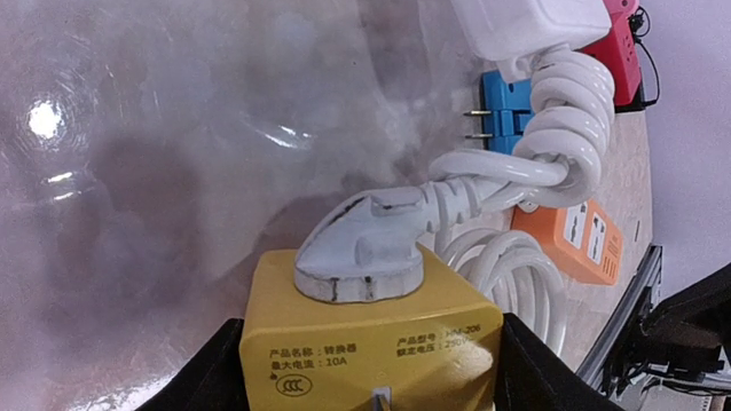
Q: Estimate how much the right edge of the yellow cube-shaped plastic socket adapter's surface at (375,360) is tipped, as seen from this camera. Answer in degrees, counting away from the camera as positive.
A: 13
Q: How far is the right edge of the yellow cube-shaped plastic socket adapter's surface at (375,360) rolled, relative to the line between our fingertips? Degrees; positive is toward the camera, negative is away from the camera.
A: -10
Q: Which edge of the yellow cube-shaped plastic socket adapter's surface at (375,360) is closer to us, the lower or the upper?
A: upper
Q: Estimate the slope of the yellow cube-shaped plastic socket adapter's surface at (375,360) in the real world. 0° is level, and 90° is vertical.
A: 29°
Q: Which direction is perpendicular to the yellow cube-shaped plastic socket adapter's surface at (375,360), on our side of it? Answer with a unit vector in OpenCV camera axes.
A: (0.17, 0.16, -0.97)
